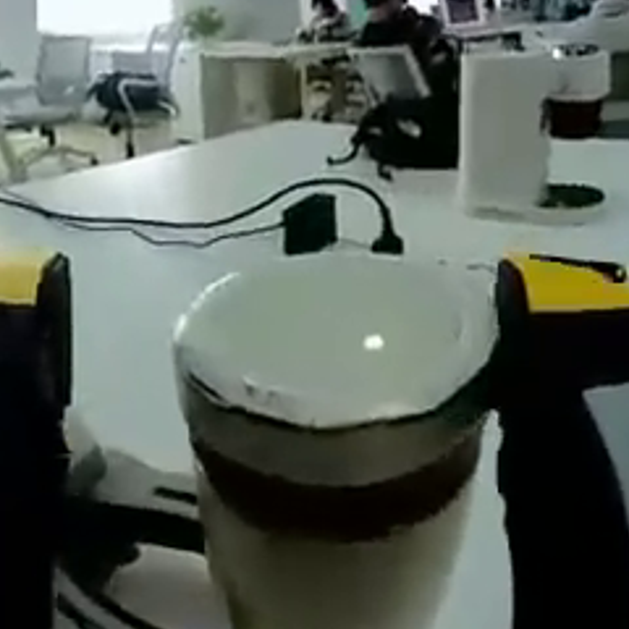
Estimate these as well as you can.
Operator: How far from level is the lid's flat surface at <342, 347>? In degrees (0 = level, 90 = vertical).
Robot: 13°
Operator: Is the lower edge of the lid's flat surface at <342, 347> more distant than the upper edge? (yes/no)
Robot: No
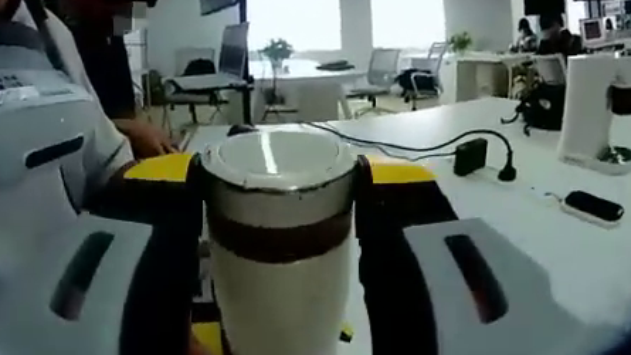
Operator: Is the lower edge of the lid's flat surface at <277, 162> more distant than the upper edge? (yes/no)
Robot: No
